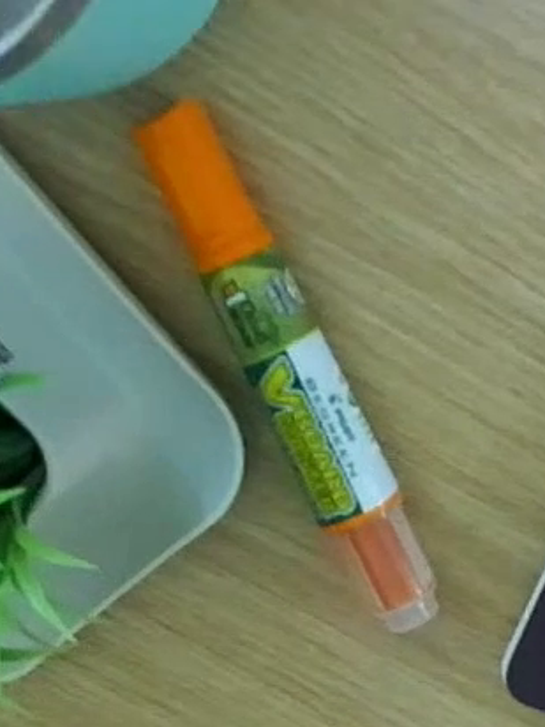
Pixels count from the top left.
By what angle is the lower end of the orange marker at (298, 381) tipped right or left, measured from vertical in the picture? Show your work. Ends: lower (419, 625); upper (163, 110)
Result: Right by 26°.
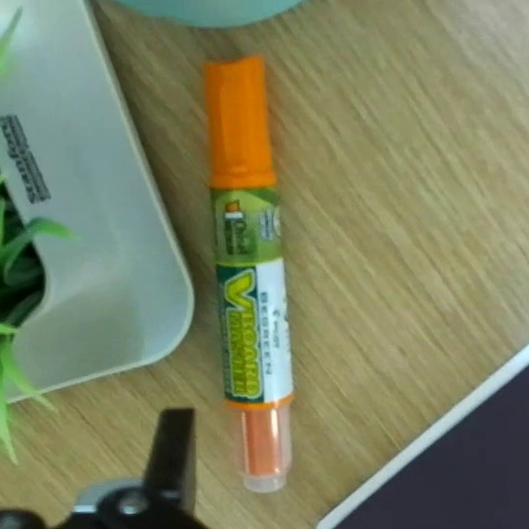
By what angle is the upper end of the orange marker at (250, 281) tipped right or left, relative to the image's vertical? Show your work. Ends: upper (230, 58); lower (269, 491)
Result: Left by 5°.
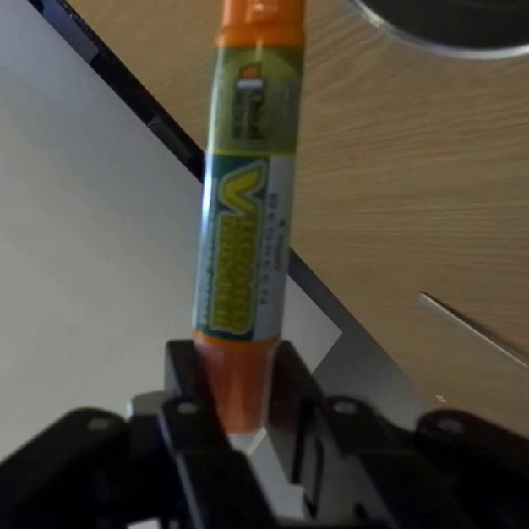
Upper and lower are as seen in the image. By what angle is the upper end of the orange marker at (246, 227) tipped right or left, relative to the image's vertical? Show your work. Ends: upper (270, 0); lower (225, 433)
Result: Right by 6°.
